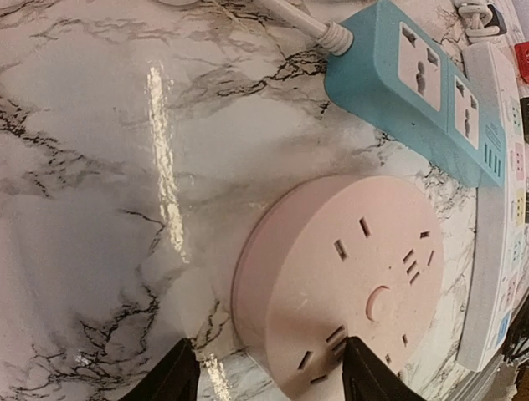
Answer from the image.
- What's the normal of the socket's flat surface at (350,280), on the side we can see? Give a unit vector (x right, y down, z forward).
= (0.44, 0.05, -0.90)
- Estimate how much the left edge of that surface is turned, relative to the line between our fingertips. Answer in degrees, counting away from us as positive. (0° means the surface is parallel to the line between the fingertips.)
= -27
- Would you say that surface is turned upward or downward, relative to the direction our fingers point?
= Up
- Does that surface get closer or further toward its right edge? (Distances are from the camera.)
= Further
